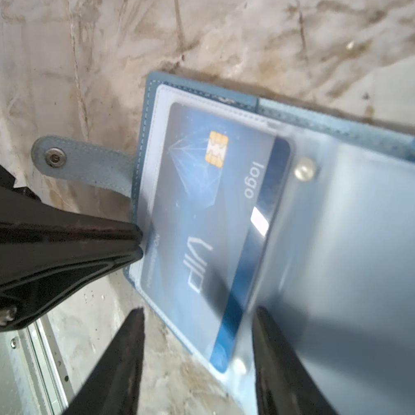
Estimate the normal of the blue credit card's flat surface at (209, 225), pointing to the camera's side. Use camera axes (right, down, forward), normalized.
x=-0.62, y=0.16, z=-0.77
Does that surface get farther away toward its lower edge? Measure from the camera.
Yes
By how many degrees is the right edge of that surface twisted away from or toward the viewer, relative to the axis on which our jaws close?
Toward the viewer by 41 degrees
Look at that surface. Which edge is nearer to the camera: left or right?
The right edge
